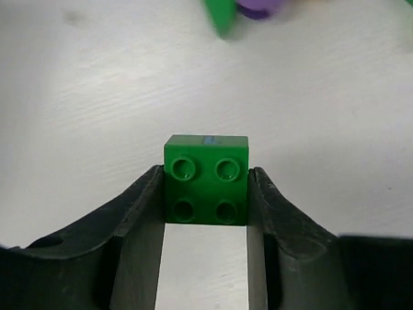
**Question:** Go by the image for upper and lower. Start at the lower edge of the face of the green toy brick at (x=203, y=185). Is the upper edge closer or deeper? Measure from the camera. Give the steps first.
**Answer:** Normal (right, down, forward): [-0.10, 0.18, -0.98]
Result: closer

